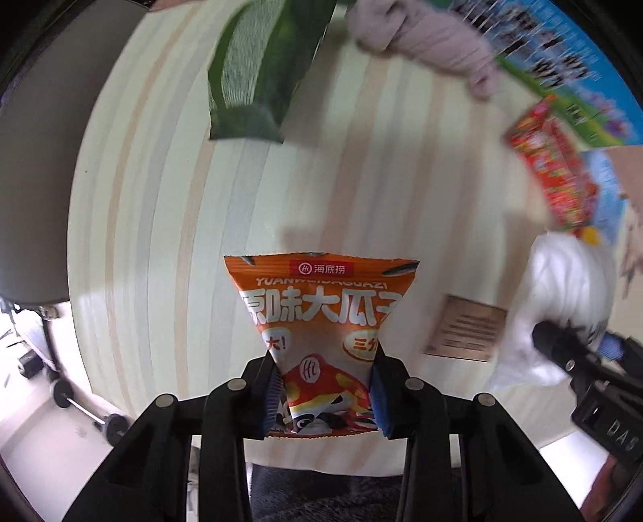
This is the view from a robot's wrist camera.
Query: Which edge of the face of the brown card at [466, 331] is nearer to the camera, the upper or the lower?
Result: the upper edge
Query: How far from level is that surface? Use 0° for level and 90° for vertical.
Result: 0 deg
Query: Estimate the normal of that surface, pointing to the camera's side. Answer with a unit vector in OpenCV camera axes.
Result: [-0.01, 0.17, -0.98]
